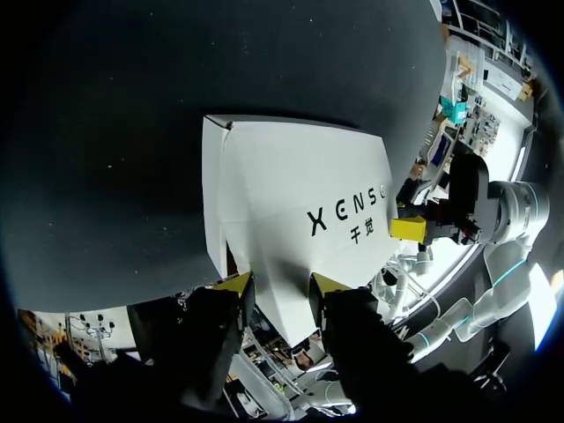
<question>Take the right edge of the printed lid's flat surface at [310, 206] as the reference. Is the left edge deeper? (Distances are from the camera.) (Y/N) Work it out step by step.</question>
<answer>Normal (right, down, forward): x=0.60, y=0.04, z=-0.80
Result: N</answer>
